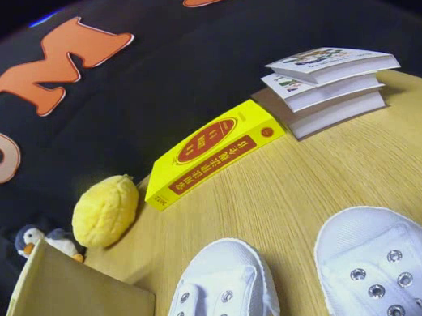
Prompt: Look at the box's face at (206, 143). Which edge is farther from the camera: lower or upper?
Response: Upper

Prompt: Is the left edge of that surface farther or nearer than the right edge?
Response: Farther

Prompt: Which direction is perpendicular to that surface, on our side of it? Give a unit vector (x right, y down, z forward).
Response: x=-0.64, y=-0.68, z=-0.36

